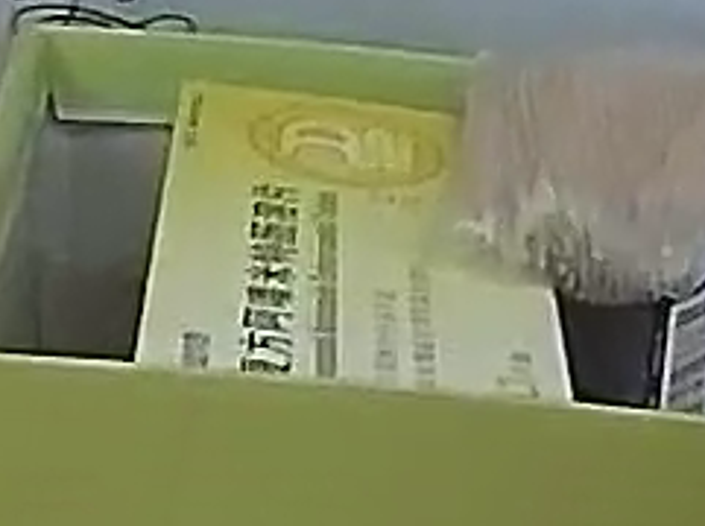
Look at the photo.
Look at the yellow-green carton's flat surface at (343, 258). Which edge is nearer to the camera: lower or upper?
lower
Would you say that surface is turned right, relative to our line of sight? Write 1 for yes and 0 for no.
1
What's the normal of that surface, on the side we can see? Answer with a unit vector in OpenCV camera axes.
[0.12, -0.89, -0.45]
